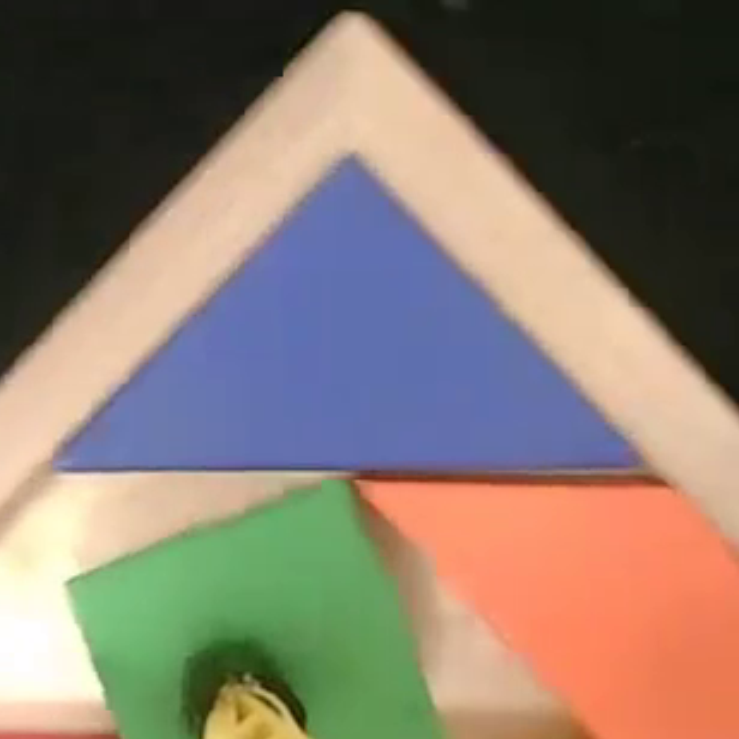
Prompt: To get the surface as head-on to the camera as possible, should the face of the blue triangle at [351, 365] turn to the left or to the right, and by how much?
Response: Turn it 11 deg left

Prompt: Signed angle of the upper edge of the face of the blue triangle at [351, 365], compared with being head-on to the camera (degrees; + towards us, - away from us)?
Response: 8

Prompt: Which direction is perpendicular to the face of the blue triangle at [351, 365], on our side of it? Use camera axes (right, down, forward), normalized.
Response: (0.21, 0.13, -0.97)

